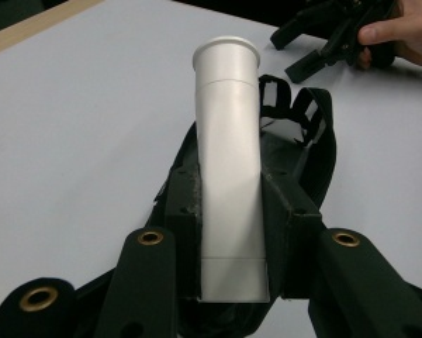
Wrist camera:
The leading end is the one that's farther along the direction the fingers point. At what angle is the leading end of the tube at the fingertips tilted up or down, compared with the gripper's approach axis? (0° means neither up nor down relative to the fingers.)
52 degrees up
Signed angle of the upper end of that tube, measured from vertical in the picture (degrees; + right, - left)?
-2
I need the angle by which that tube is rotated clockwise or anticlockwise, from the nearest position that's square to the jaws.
0 degrees
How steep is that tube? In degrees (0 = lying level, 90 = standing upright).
21 degrees
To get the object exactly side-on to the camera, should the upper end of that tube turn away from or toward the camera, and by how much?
turn it 25 degrees toward the camera
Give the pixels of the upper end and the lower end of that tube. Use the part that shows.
column 226, row 35 and column 234, row 302
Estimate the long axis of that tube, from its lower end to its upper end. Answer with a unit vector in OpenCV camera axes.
x=-0.01, y=-0.94, z=0.35
